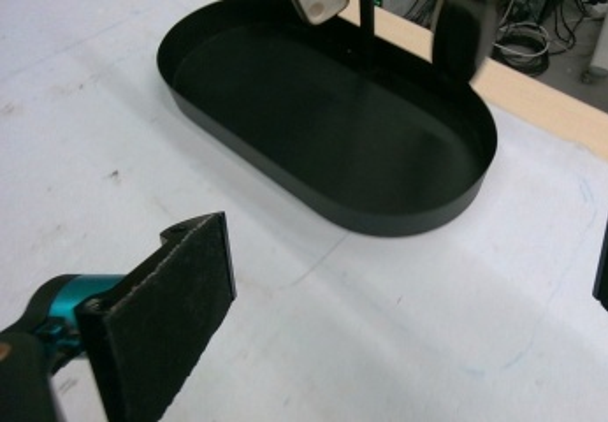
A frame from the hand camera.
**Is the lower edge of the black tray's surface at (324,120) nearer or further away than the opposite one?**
Nearer

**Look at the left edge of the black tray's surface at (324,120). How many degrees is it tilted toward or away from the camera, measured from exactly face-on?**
Away by 6°

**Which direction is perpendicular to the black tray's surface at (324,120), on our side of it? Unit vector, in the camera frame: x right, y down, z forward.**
(-0.13, -0.53, -0.84)

